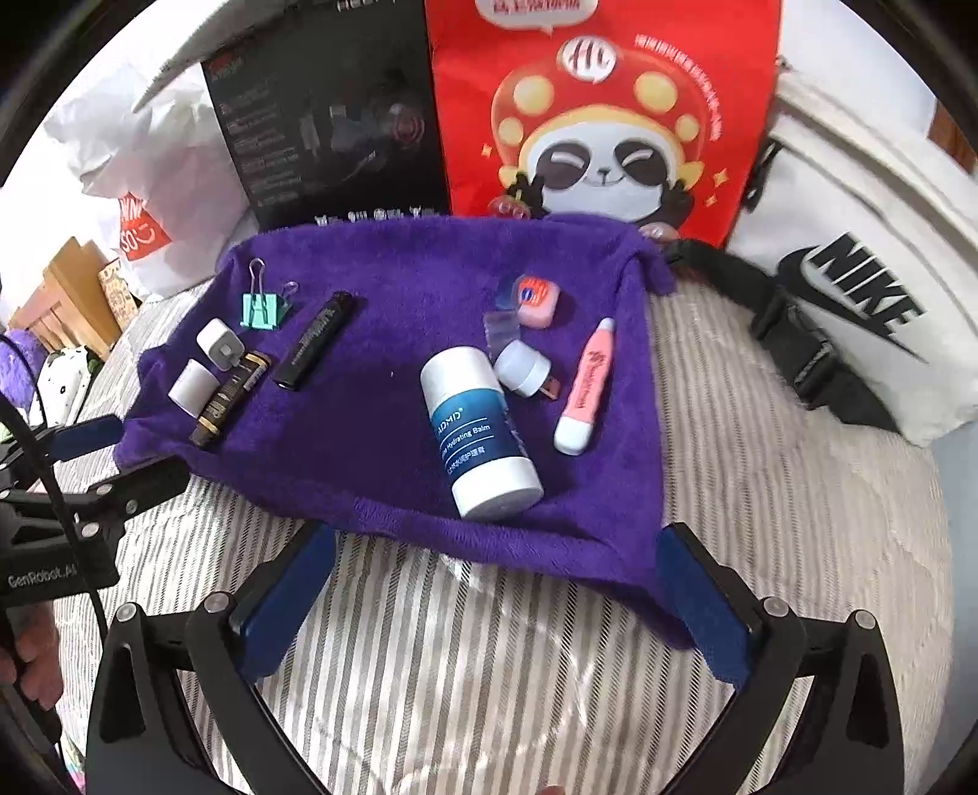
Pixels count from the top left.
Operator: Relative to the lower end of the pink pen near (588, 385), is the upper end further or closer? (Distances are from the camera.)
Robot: Further.
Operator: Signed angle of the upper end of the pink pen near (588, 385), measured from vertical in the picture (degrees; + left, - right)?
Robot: -18
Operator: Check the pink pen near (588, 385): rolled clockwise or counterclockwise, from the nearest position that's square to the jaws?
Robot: Clockwise.
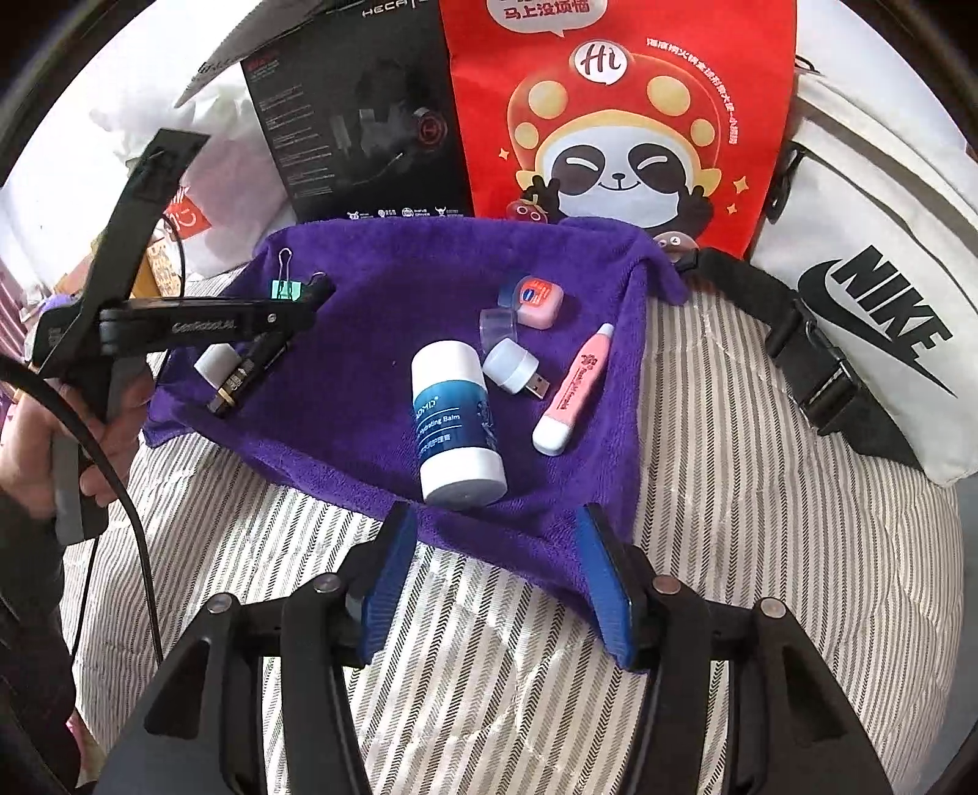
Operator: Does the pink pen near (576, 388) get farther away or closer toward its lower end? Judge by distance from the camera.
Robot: Closer.
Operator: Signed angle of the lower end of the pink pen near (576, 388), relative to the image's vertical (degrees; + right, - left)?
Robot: -27
